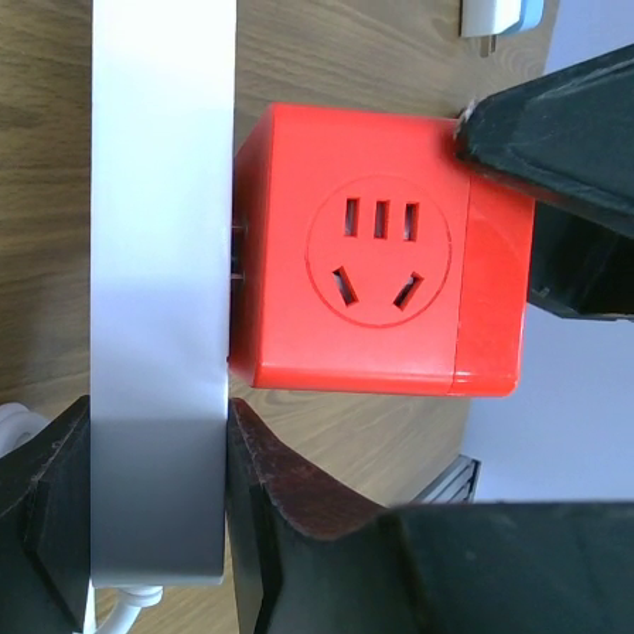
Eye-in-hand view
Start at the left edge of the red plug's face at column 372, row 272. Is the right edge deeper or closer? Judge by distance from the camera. Deeper
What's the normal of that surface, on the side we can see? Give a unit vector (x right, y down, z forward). (0.30, -0.01, -0.95)
